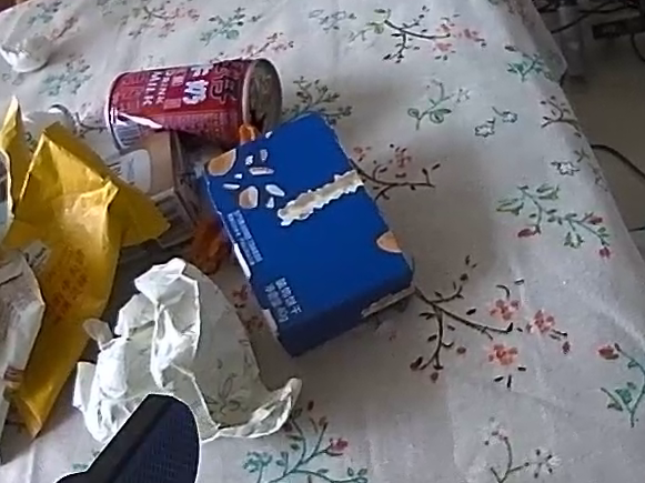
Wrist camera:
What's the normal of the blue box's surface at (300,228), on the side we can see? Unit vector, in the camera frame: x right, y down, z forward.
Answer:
x=-0.17, y=-0.49, z=-0.85
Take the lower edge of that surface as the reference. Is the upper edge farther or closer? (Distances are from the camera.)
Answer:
farther
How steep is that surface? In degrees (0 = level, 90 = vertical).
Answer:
12 deg
